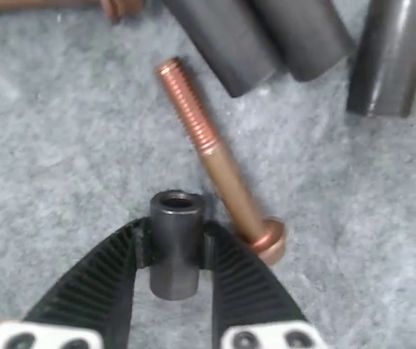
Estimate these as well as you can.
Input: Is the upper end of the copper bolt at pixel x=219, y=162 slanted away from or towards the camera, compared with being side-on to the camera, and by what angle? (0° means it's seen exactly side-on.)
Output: 19 degrees towards
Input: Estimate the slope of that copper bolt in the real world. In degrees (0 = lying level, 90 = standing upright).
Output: 2 degrees
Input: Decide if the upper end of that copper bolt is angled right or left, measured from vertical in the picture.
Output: left
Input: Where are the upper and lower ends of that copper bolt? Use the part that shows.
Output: x=165, y=61 and x=274, y=263
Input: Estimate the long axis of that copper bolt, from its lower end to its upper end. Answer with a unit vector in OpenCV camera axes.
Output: [-0.46, -0.83, -0.31]
